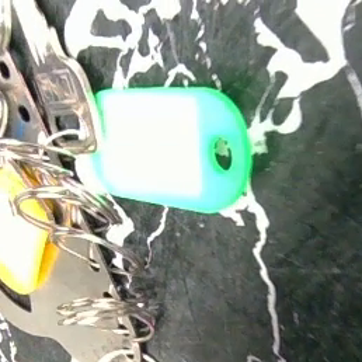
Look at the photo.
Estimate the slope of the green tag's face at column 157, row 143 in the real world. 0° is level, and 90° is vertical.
13°.
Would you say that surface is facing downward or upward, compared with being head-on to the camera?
Down.
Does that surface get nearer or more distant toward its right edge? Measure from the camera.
Nearer.
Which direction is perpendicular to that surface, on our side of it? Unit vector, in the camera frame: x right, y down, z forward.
[-0.72, 0.19, -0.67]
